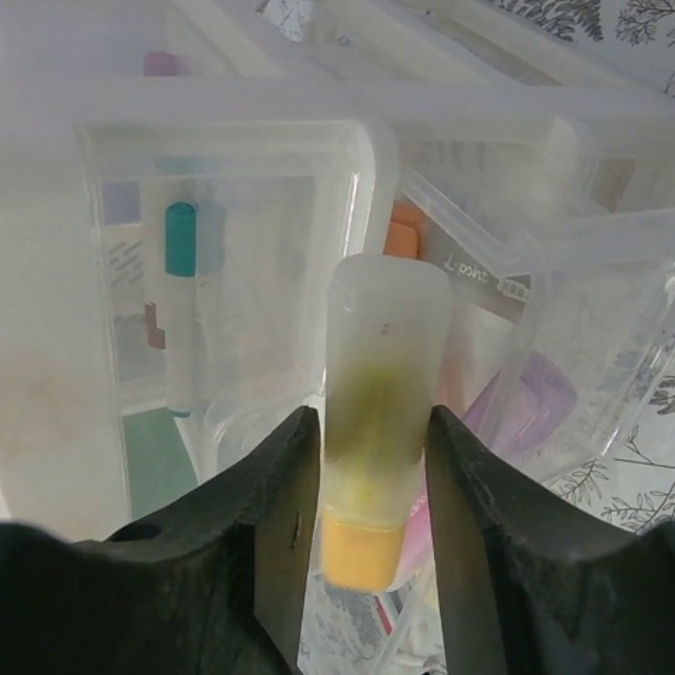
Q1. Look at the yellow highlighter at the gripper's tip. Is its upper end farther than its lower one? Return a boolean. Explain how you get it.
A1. Ends: upper (396,257); lower (357,590)
Axis, lower to upper (right, down, forward): [0.06, -0.85, -0.53]
Result: false

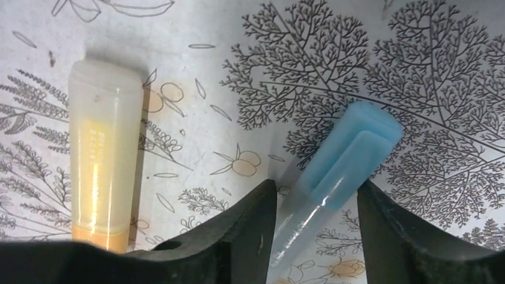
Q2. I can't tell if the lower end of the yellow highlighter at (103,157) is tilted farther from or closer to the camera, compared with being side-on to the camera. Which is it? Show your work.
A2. Ends: lower (99,255); upper (108,62)
Axis, upper to lower (right, down, forward): [-0.27, 0.80, 0.55]
Result: farther from the camera

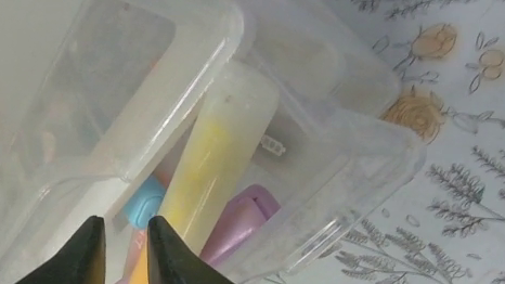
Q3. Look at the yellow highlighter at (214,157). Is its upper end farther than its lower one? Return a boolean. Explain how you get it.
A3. Ends: upper (255,68); lower (174,243)
Axis, lower to upper (right, down, forward): [0.40, -0.82, -0.41]
Result: false

